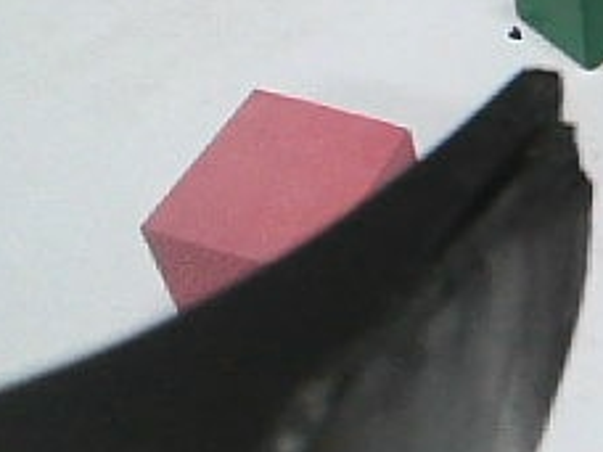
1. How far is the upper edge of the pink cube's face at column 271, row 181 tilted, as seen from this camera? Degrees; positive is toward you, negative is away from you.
-39
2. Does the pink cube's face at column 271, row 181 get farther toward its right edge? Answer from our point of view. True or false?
False
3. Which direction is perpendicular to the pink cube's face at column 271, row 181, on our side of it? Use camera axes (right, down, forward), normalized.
(-0.21, -0.58, -0.78)
